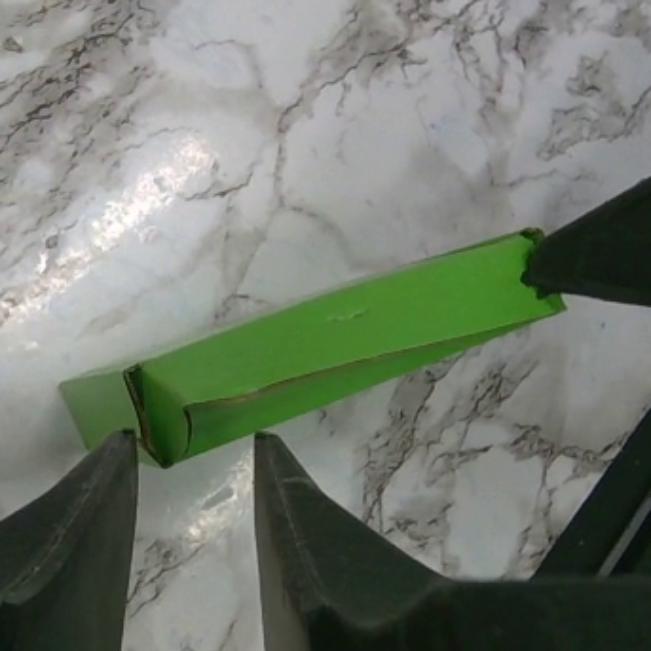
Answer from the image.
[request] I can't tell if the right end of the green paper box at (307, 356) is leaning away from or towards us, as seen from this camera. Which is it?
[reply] away
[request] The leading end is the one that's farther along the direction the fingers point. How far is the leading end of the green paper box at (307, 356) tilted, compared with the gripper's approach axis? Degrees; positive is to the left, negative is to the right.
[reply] -59
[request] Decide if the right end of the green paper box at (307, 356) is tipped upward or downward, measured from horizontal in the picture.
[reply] up
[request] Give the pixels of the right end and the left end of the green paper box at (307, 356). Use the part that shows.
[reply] (549, 263) and (79, 443)
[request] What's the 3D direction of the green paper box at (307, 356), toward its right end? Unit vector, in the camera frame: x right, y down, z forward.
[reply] (0.79, -0.29, 0.54)
